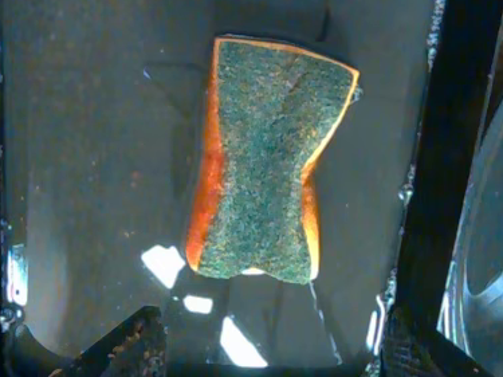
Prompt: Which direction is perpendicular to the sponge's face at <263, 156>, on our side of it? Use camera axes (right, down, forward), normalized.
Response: [0.06, 0.22, -0.97]

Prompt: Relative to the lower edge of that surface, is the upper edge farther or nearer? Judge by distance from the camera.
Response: nearer

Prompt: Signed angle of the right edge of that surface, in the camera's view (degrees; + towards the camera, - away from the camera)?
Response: -5

